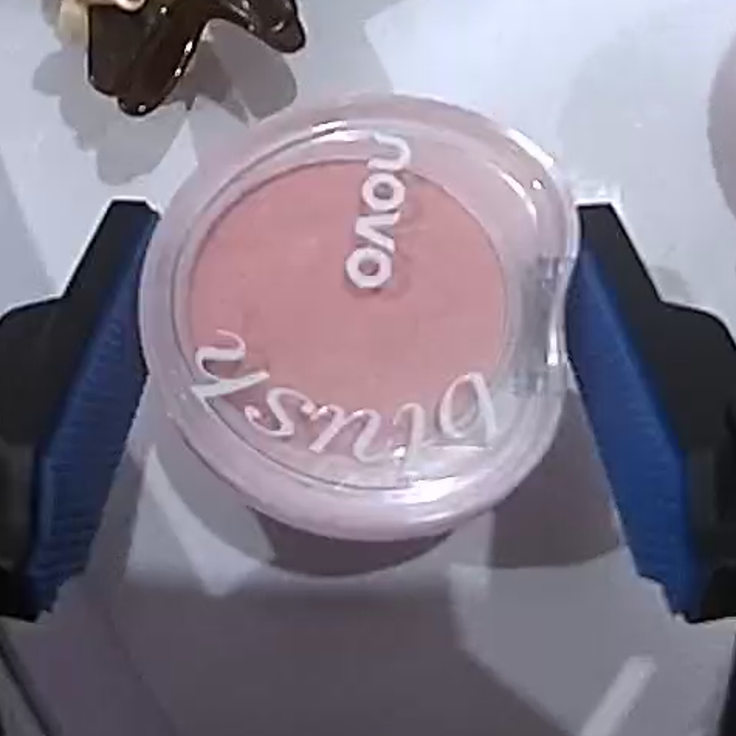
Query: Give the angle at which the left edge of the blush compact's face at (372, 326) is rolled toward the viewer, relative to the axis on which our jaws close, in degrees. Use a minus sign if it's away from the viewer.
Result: 3
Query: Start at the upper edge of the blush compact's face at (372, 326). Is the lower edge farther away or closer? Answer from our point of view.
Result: Closer.
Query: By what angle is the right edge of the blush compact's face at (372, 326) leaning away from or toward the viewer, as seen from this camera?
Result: 5° away.
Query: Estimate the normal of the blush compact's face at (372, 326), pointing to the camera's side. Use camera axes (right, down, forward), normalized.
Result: [0.07, -0.27, -0.96]
